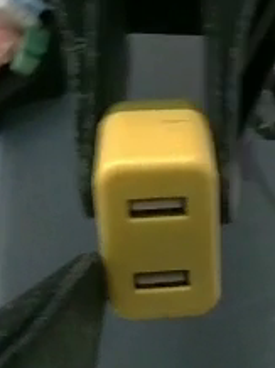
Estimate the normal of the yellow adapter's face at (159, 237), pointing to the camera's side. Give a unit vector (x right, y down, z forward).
[-0.04, 0.40, -0.92]

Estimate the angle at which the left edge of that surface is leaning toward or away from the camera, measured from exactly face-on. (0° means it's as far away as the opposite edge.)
0 degrees

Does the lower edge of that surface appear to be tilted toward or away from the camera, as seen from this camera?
Away

